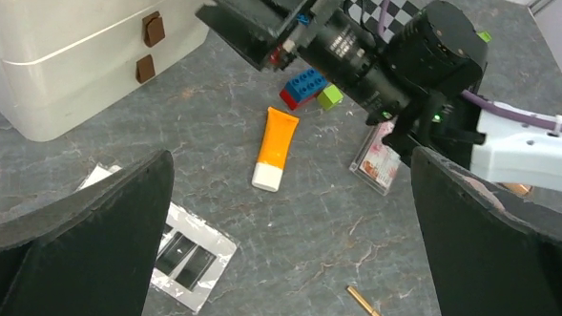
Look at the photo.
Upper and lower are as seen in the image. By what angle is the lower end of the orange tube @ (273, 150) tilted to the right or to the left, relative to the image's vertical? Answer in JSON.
{"direction": "left", "degrees": 14}
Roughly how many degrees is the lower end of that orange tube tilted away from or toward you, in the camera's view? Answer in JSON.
{"direction": "toward", "degrees": 32}
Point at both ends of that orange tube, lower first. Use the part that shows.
(263, 189) and (283, 111)
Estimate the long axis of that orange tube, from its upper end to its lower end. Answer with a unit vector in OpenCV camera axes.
(-0.20, 0.84, -0.51)
